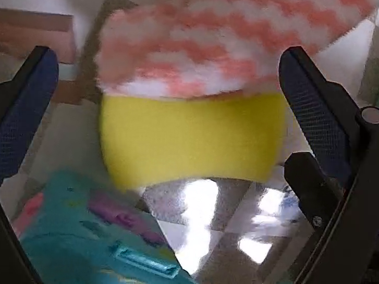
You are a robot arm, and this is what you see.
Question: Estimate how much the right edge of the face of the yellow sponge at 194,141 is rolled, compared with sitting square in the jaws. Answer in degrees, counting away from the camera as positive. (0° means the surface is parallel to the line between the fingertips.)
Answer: 12

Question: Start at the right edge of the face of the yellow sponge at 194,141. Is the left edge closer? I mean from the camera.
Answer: Yes.

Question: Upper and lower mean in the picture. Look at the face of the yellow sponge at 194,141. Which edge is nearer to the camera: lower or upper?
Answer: The upper edge.

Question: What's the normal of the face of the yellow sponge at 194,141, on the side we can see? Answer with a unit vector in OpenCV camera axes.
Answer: (0.30, 0.39, -0.87)

